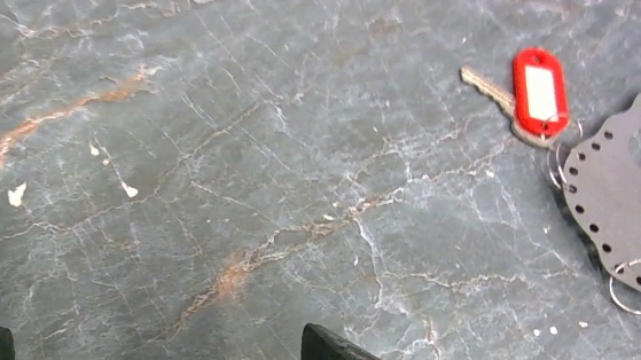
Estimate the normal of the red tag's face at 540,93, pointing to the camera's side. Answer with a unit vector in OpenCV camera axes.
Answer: (0.34, -0.48, -0.81)
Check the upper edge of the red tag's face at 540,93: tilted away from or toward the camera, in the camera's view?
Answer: Away.
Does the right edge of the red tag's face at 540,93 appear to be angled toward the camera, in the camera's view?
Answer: No.
